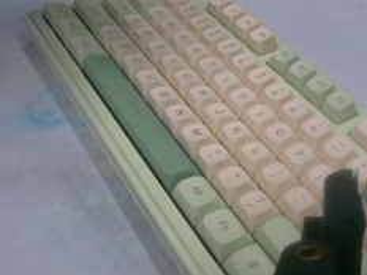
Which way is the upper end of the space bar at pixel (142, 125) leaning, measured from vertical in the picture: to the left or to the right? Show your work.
Ends: upper (90, 57); lower (185, 183)
Result: left
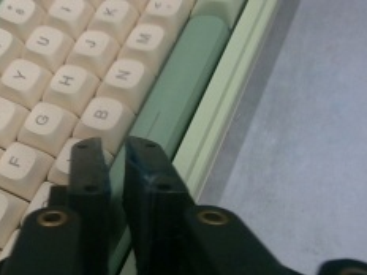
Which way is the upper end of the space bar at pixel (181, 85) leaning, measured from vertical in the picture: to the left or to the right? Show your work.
Ends: upper (213, 16); lower (152, 146)
Result: right
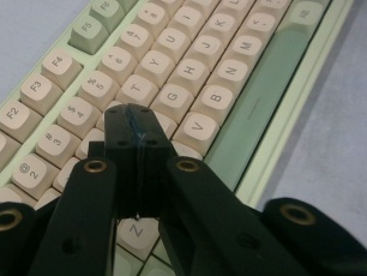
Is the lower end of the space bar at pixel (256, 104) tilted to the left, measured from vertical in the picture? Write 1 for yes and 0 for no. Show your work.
Ends: lower (214, 181); upper (309, 7)
Result: 1
